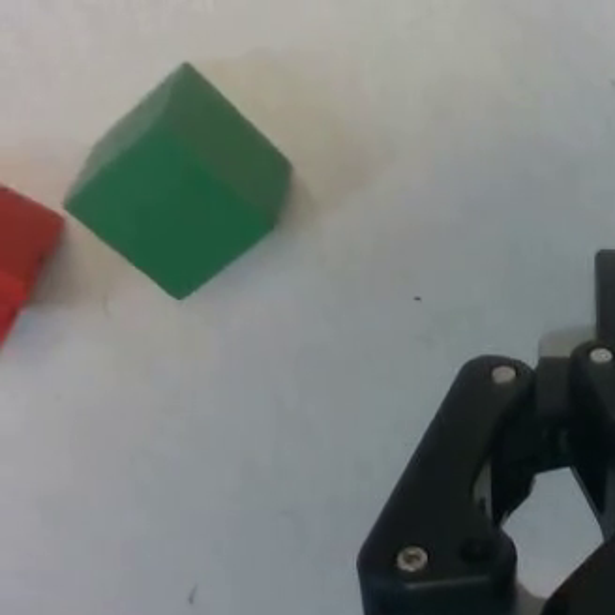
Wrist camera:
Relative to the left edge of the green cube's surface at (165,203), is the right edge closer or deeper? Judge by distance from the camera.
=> closer
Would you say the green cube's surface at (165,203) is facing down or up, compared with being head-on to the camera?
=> down
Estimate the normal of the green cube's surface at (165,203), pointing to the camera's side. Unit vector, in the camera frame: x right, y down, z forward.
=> [-0.10, 0.56, -0.83]
